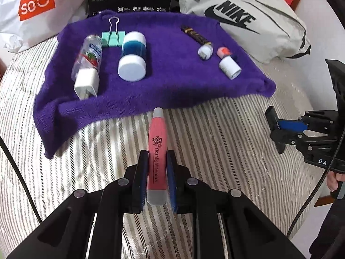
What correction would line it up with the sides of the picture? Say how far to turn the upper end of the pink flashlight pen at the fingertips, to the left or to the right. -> 0 deg
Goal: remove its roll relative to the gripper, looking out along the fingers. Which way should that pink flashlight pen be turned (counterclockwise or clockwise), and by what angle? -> 0 deg
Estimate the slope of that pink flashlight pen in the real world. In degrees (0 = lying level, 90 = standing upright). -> 3 deg
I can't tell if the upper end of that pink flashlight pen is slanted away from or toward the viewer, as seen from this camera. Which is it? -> Away
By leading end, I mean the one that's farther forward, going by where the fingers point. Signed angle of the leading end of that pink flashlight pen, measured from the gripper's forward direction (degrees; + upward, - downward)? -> 51
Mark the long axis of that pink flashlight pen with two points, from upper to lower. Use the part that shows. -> (157, 107) and (156, 205)
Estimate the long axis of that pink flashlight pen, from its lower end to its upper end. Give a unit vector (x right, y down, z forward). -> x=-0.03, y=-0.95, z=0.32
